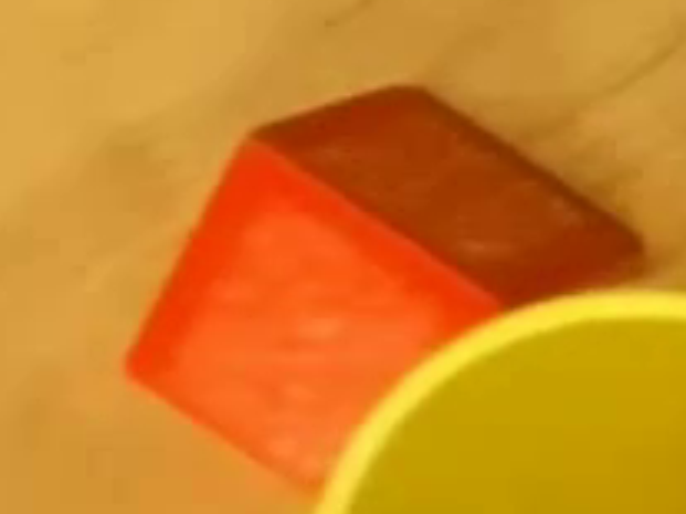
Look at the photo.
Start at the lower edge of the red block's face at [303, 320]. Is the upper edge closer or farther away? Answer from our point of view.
Closer.
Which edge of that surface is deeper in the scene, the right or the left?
Left.
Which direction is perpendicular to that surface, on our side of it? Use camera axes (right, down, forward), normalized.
(-0.60, 0.26, -0.76)
